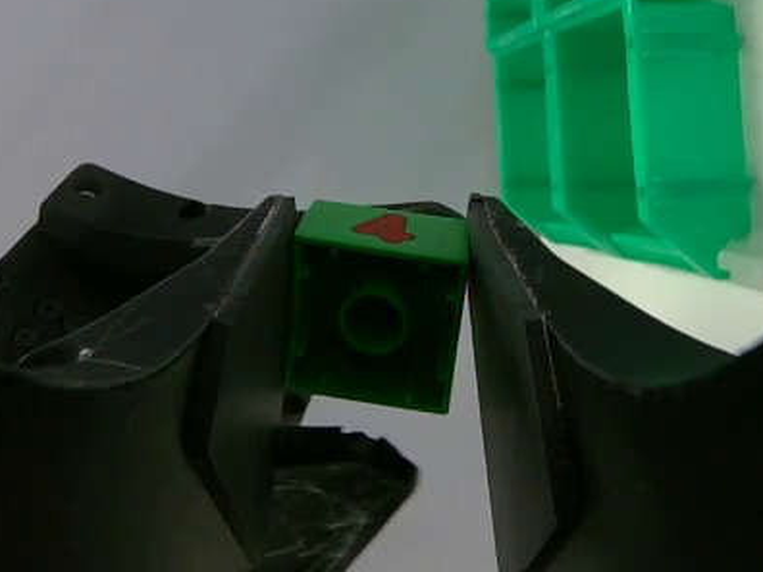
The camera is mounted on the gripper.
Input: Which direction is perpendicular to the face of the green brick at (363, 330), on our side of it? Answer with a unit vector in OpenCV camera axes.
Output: (-0.08, 0.35, -0.93)
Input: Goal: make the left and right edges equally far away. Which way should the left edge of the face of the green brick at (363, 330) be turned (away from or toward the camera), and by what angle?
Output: turn it 6° toward the camera
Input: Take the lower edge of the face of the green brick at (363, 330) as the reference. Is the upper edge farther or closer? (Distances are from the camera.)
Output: closer
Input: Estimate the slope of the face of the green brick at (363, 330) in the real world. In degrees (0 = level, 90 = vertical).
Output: 74°
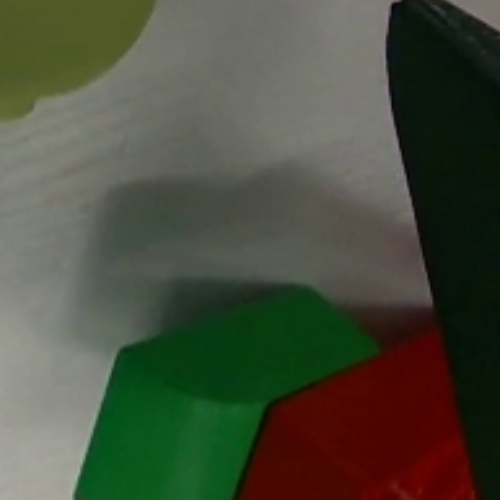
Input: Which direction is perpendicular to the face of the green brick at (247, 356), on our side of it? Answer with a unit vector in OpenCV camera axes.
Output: (0.26, -0.82, -0.50)
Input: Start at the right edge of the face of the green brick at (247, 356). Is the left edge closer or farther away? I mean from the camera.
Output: closer
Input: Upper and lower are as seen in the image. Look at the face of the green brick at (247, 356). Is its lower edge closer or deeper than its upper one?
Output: closer
